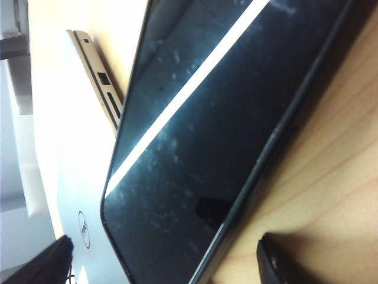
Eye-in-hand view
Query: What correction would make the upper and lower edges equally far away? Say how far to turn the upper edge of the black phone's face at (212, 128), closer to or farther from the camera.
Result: turn it 2 deg farther from the camera
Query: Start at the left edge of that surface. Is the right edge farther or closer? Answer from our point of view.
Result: closer
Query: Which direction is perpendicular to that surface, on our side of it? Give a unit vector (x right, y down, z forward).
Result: (-0.74, 0.06, -0.67)
